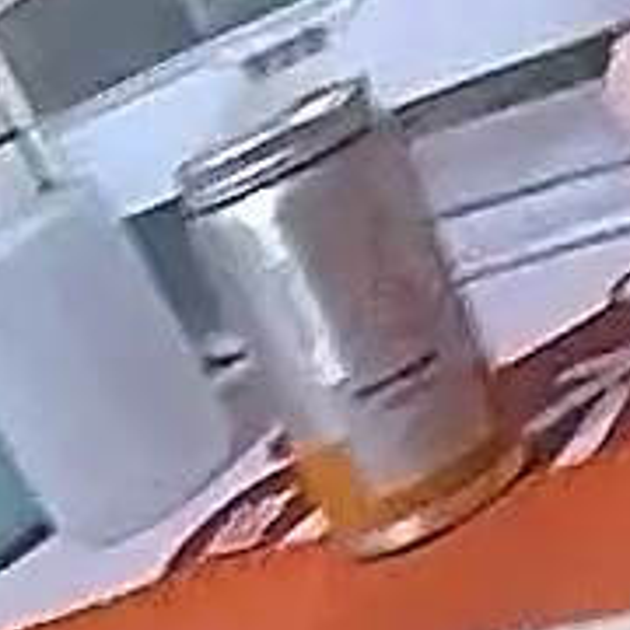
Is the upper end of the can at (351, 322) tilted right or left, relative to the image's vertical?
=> Left.
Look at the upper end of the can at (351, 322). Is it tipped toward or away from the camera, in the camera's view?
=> Toward the camera.
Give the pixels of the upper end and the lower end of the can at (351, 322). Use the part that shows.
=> (272, 112) and (435, 532)
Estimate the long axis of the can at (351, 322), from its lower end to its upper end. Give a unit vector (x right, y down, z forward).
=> [-0.40, -0.91, -0.13]
